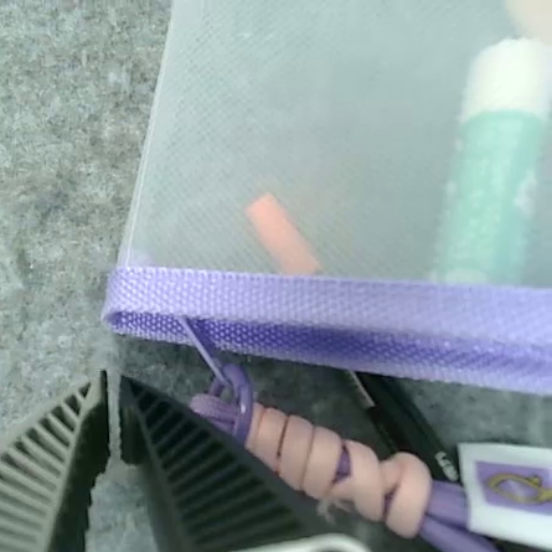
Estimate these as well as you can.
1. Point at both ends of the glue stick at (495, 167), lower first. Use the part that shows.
(478, 284) and (512, 39)
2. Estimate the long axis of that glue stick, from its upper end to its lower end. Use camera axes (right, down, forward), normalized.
x=-0.20, y=0.94, z=-0.26
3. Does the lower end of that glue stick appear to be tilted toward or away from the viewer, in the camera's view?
Toward.
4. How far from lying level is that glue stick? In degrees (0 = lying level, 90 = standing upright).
3°.
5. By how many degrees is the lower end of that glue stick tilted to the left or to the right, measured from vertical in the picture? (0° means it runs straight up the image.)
Left by 8°.
